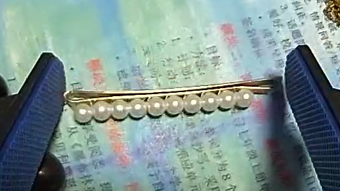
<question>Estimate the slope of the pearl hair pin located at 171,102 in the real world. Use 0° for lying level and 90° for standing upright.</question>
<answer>0 degrees</answer>
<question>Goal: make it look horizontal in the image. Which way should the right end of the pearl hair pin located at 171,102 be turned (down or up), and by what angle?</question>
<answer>turn it 5 degrees down</answer>
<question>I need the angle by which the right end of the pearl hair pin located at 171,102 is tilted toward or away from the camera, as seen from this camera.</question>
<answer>8 degrees away from the camera</answer>
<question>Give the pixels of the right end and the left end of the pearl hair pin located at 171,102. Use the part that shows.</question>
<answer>276,90 and 65,107</answer>
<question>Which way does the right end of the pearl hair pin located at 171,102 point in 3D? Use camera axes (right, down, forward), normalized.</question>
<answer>(0.99, -0.08, 0.13)</answer>
